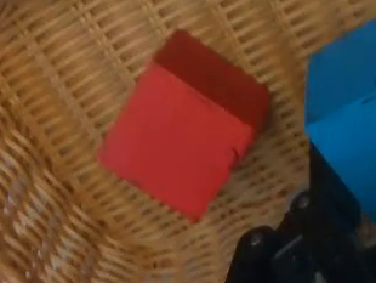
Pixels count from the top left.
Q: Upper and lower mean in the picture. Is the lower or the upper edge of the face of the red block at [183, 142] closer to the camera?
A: upper
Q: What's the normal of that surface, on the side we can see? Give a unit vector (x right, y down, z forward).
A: x=-0.19, y=0.37, z=-0.91
